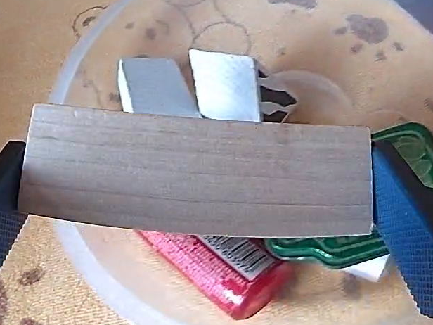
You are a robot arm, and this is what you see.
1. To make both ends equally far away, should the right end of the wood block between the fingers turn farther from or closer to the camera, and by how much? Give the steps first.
Ends: right x=374, y=186; left x=23, y=154
Axis, left to right (right, down, forward): [1.00, 0.09, 0.04]
Result: 0°
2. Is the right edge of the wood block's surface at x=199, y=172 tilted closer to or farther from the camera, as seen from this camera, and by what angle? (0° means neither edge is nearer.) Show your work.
Normal (right, down, forward): [0.06, -0.15, -0.99]
Result: 1° farther from the camera
